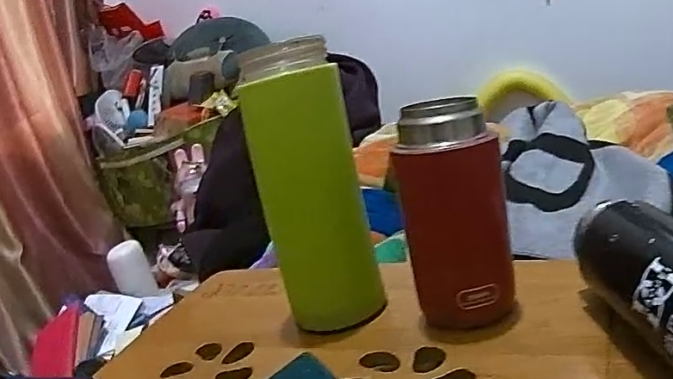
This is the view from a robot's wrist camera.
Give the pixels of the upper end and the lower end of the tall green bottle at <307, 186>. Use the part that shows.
<279, 42> and <342, 329>
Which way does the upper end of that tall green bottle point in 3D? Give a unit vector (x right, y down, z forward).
x=-0.21, y=-0.95, z=-0.22
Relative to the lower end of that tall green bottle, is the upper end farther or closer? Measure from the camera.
Closer.
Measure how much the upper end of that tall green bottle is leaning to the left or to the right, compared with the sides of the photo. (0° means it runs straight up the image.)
To the left by 12°.
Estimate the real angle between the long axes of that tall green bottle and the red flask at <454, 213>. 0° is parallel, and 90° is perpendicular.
3°.
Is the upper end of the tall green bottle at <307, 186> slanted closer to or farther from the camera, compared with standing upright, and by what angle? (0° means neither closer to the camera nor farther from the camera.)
Farther from the camera by 1°.
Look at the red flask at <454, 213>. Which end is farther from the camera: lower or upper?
The lower end.
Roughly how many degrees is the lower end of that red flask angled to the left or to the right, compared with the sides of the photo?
To the right by 5°.
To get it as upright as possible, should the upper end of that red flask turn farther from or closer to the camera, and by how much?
Turn it closer to the camera by 3°.
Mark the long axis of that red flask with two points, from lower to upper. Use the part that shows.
<465, 328> and <444, 98>
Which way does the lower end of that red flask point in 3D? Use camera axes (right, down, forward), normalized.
x=0.16, y=0.97, z=0.19
